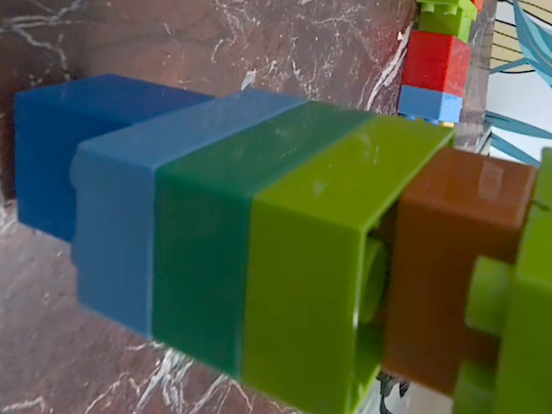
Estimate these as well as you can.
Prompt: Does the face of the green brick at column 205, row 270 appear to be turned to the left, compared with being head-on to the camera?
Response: yes

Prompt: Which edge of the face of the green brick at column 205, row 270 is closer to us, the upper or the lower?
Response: upper

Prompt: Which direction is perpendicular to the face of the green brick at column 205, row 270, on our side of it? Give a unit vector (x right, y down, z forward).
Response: x=-0.46, y=0.32, z=-0.83

